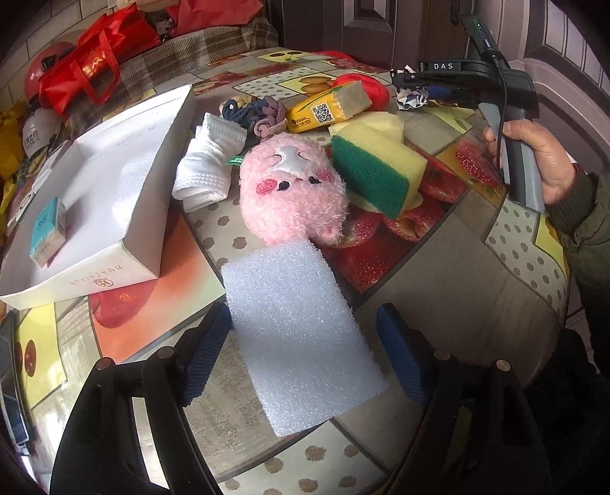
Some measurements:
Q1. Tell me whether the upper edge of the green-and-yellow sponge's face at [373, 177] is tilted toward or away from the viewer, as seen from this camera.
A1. toward

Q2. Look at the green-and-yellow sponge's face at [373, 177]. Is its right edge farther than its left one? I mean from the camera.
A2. no

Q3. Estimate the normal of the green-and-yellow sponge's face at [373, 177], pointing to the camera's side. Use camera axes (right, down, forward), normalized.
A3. (-0.70, 0.66, -0.28)

